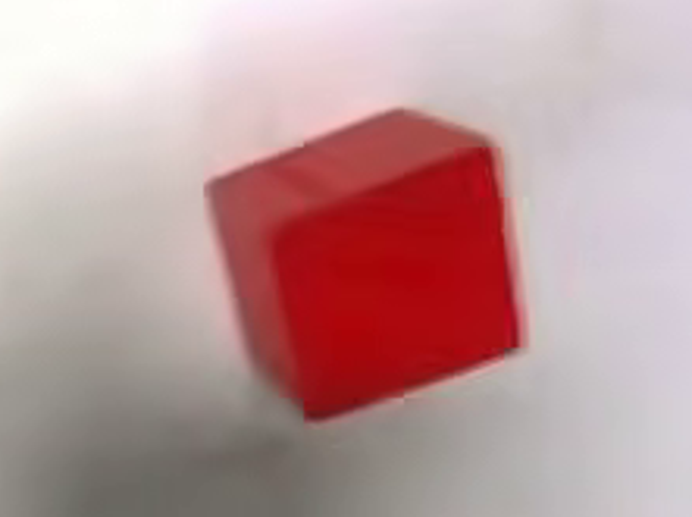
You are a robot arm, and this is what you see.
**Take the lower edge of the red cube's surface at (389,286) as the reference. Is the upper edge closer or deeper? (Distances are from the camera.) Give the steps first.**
Normal (right, down, forward): x=0.34, y=0.28, z=-0.90
Result: Closer.

